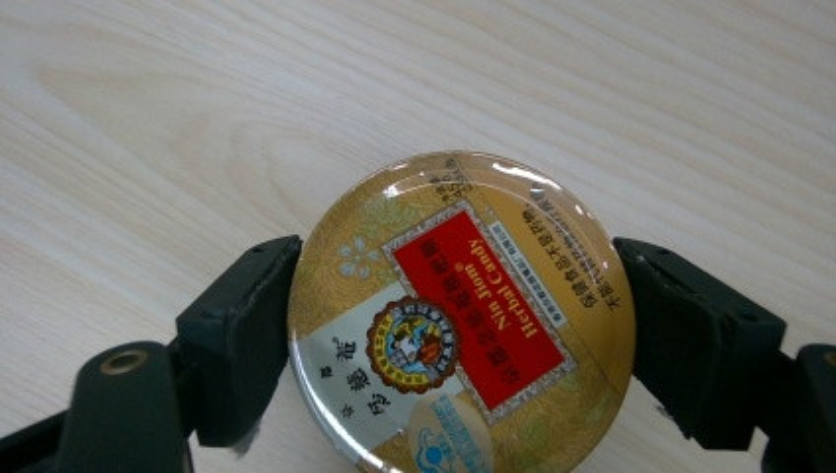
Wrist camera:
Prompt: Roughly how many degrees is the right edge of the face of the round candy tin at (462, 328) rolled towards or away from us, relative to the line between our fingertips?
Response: away by 2 degrees

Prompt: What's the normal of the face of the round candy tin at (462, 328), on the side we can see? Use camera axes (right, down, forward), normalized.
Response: (0.04, -0.19, -0.98)

